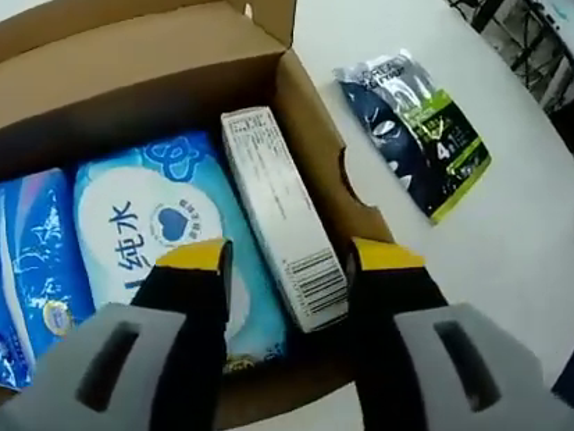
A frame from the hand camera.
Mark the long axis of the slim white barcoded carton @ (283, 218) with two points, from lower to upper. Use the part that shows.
(331, 323) and (238, 109)
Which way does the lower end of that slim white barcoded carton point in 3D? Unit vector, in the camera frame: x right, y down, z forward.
[0.39, 0.90, -0.19]
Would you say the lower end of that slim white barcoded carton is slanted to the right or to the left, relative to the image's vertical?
Right.
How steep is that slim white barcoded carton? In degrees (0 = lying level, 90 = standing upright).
2°.
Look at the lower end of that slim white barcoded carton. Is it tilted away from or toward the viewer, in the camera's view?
Toward.
